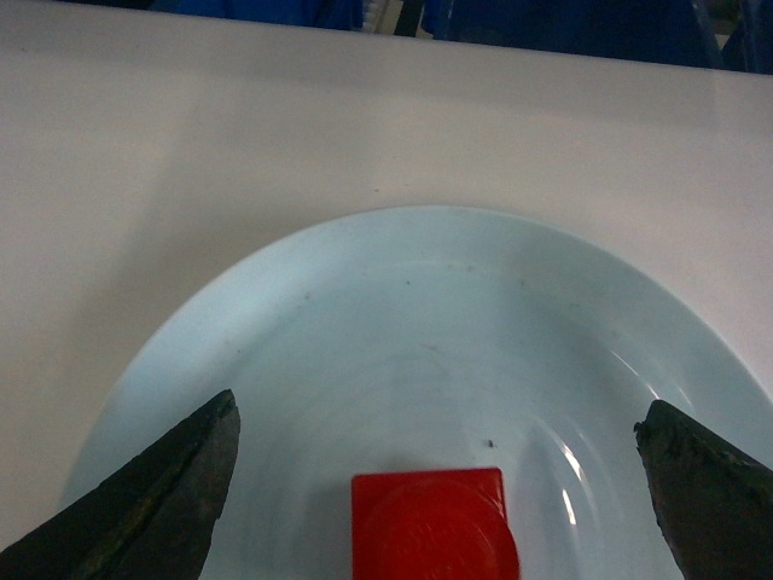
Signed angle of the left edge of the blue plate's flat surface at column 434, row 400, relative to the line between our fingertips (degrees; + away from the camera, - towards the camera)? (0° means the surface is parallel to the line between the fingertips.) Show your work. Normal (right, down, forward): [-0.01, -0.38, -0.93]
Line between the fingertips: [1.00, 0.01, -0.03]
Result: -1
